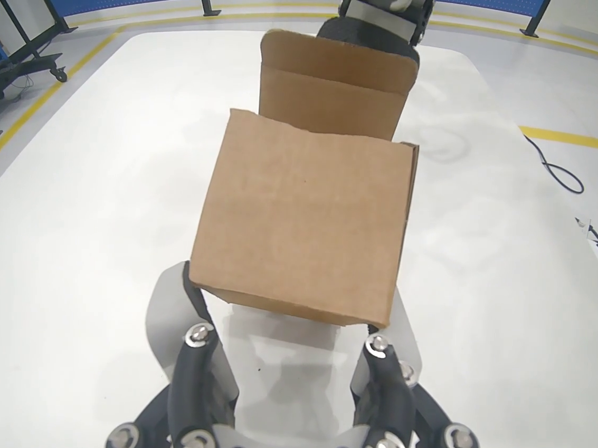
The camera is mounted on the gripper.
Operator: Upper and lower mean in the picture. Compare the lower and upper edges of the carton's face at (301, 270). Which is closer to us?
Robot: the lower edge
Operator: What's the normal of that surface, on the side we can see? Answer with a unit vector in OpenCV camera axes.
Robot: (0.03, -0.46, -0.89)
